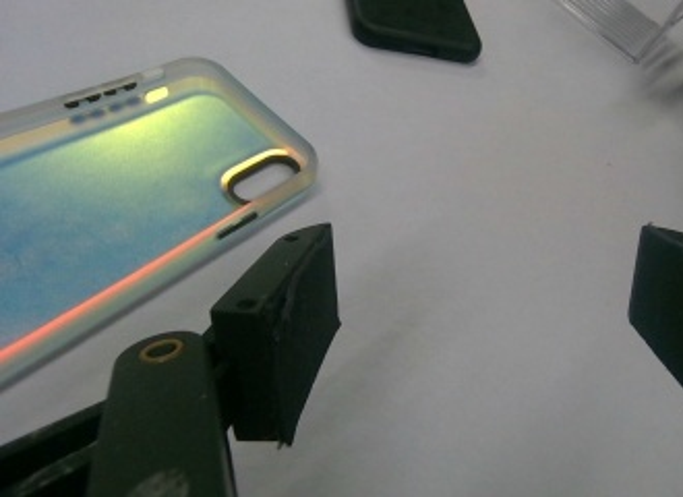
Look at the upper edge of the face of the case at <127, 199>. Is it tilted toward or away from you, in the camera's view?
away from me
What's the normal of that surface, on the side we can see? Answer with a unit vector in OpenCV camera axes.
(0.17, -0.51, -0.85)
